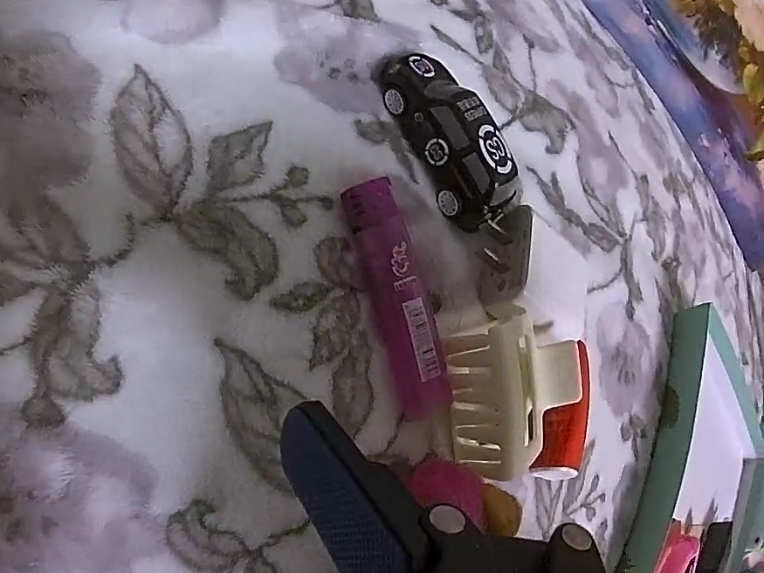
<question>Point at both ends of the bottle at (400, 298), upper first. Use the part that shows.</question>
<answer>(361, 183) and (428, 416)</answer>
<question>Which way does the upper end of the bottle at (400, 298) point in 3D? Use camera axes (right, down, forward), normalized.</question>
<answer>x=-0.31, y=-0.95, z=0.01</answer>
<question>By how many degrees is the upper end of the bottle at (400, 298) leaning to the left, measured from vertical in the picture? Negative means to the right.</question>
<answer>16</answer>
